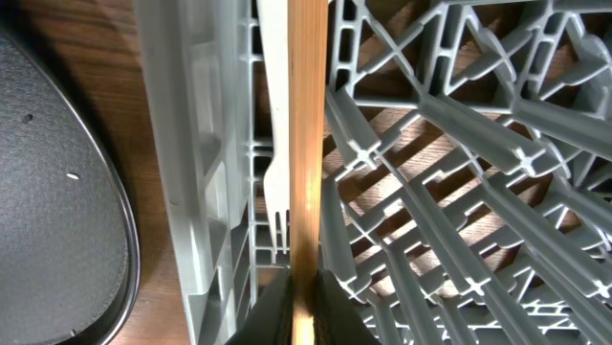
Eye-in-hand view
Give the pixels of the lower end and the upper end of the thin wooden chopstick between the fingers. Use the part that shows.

<303, 344> and <307, 0>

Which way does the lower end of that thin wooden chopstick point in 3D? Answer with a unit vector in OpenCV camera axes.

x=-0.01, y=0.93, z=0.36

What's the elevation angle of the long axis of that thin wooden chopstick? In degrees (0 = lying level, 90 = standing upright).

4 degrees

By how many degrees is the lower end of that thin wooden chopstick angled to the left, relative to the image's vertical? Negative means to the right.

1

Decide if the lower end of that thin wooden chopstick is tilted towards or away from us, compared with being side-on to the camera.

away from us

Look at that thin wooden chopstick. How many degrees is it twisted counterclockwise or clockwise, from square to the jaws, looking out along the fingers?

0 degrees

